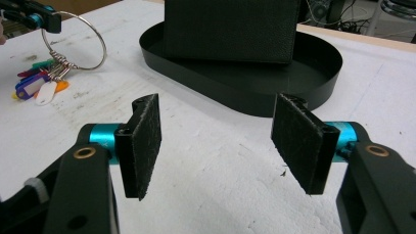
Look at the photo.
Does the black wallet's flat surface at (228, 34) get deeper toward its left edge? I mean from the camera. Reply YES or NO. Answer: YES
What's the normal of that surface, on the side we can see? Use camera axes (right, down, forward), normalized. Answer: x=-0.30, y=0.16, z=-0.94
